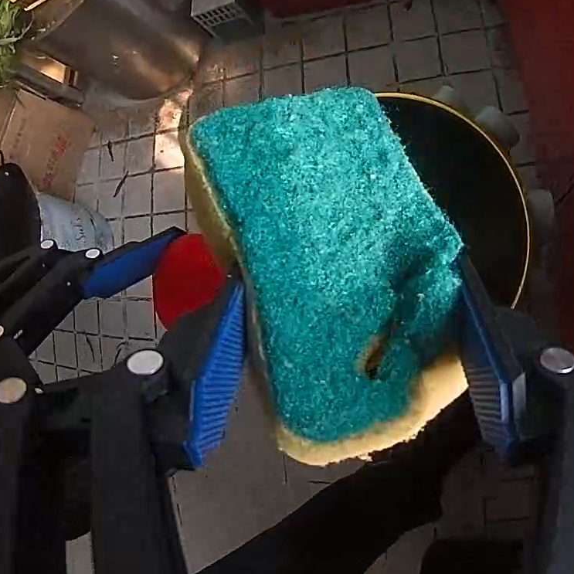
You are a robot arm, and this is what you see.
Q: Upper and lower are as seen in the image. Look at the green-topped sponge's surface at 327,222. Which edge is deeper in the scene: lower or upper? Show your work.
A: Normal (right, down, forward): x=0.00, y=-0.28, z=-0.96
Result: The upper edge
